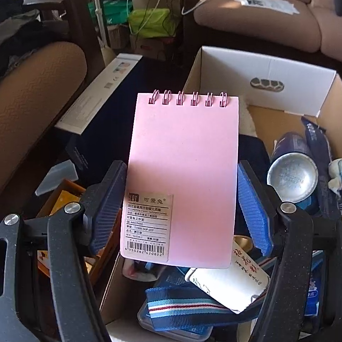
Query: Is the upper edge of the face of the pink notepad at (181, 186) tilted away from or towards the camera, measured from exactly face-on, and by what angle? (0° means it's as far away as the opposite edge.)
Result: 4 degrees away
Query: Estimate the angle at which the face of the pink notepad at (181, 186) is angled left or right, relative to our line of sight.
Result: 1 degree left
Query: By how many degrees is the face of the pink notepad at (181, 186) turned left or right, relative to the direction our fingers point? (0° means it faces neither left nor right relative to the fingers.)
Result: 3 degrees left
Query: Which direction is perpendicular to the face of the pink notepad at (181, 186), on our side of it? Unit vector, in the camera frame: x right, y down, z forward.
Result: (-0.07, -0.14, -0.99)
